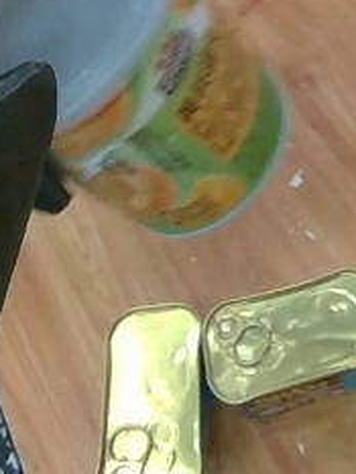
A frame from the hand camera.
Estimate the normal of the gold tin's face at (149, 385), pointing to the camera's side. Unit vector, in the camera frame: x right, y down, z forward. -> [-0.31, -0.41, -0.86]
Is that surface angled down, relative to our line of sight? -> no
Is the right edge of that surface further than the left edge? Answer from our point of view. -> no
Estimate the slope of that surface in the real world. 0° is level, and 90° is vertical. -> 4°
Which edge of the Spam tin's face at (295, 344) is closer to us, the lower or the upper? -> lower
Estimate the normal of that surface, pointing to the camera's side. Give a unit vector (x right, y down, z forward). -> [-0.25, -0.45, -0.86]
